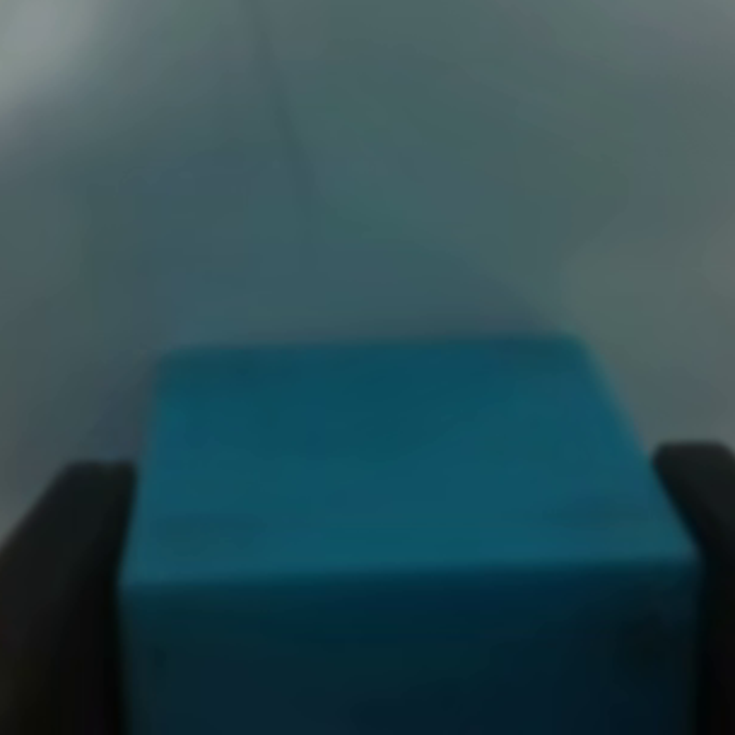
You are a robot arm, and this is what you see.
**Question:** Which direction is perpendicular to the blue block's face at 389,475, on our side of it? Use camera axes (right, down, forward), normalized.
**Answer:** x=0.01, y=-0.87, z=-0.49

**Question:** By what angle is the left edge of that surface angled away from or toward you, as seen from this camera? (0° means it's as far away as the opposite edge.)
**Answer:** 2 degrees toward.

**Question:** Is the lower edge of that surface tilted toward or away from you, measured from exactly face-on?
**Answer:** Toward.

